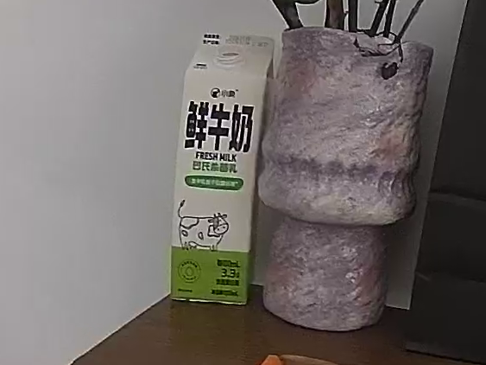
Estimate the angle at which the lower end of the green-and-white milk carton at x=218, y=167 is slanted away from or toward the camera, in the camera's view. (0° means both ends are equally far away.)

away by 7 deg

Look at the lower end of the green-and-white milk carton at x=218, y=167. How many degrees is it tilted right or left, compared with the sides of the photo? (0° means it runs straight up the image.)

left by 5 deg

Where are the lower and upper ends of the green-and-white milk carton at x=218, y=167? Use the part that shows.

x=211, y=301 and x=234, y=34

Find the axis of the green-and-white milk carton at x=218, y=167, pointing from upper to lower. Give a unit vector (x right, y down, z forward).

x=-0.07, y=0.99, z=0.14

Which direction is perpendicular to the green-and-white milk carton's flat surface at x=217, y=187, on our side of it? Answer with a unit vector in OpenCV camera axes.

x=-0.14, y=0.14, z=-0.98

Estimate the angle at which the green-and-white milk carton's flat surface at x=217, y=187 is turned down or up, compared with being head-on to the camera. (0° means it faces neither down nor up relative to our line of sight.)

down by 8 deg

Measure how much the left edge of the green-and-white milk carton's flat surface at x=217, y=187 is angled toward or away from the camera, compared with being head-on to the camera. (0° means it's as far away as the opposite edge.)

away by 10 deg

